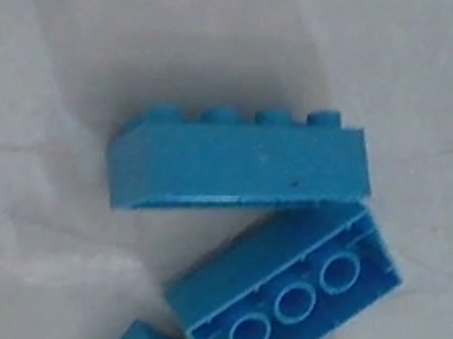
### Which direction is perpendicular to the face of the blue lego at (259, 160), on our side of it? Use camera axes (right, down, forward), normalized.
[0.43, -0.09, -0.90]

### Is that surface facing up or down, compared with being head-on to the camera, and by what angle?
6° up

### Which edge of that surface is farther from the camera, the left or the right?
right

